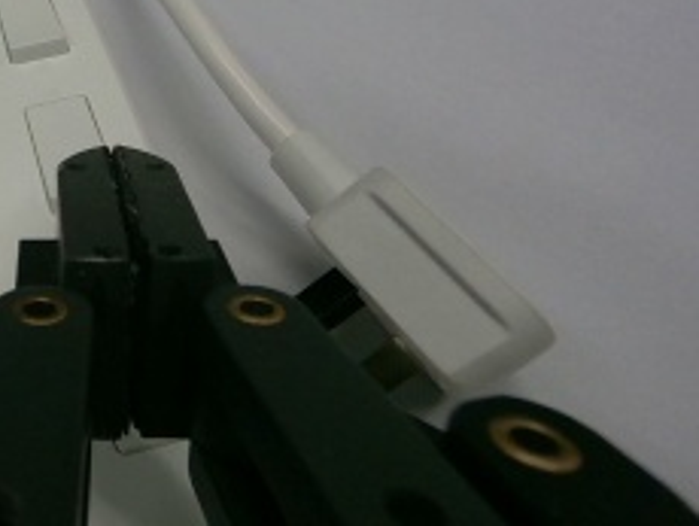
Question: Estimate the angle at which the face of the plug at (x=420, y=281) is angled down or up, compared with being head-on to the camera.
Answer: up by 11°

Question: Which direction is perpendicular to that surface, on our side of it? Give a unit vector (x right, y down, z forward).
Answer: [-0.13, -0.21, -0.97]

